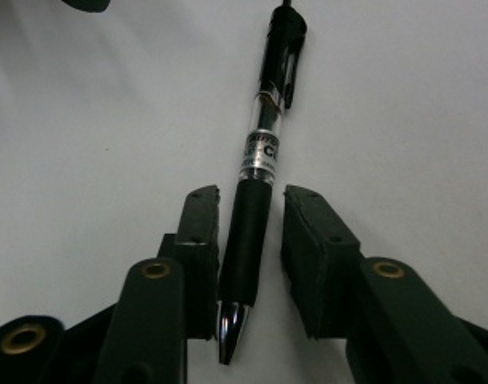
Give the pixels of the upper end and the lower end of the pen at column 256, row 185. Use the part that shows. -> column 290, row 1 and column 223, row 363
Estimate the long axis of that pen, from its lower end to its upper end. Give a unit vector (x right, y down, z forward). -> (0.18, -0.88, 0.44)
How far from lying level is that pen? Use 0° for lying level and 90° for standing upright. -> 0°
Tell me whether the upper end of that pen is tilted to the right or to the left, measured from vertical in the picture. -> right
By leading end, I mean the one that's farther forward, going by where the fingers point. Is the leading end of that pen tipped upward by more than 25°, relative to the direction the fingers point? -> yep
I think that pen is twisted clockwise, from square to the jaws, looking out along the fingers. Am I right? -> yep
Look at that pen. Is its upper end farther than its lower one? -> yep
